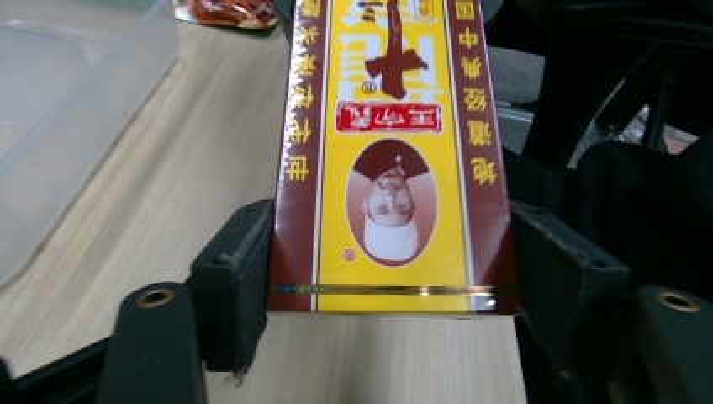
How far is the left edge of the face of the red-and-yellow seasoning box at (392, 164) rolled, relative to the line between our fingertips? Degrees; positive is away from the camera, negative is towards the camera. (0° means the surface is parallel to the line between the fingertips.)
1

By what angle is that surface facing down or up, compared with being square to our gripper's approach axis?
38 degrees up

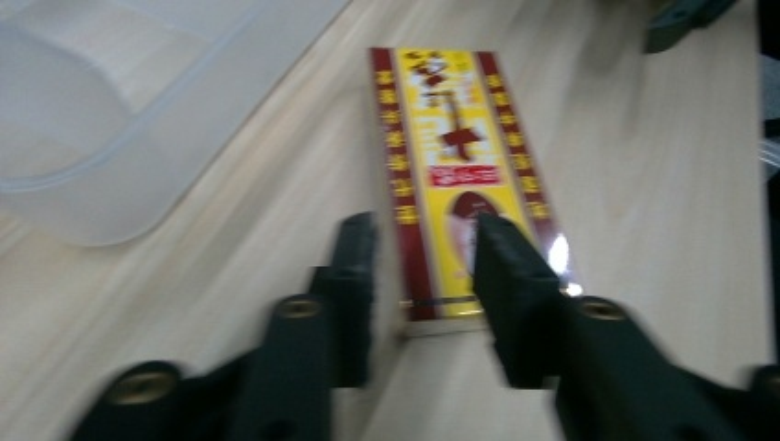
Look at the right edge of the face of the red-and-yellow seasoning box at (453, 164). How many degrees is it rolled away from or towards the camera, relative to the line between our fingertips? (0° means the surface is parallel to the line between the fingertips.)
7 degrees away from the camera

